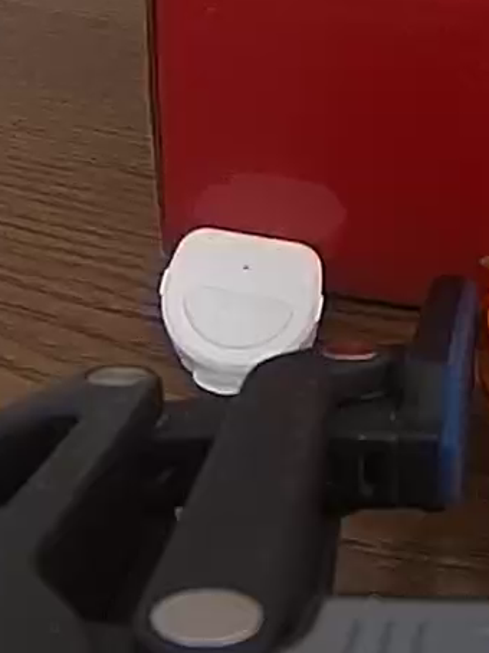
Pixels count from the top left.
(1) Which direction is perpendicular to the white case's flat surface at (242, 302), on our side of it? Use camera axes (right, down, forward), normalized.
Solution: [-0.06, -0.46, -0.89]
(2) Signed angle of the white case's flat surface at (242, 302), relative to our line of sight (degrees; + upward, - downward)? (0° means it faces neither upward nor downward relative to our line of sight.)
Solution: 29
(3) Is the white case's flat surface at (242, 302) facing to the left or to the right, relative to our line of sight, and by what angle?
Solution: 4 degrees left
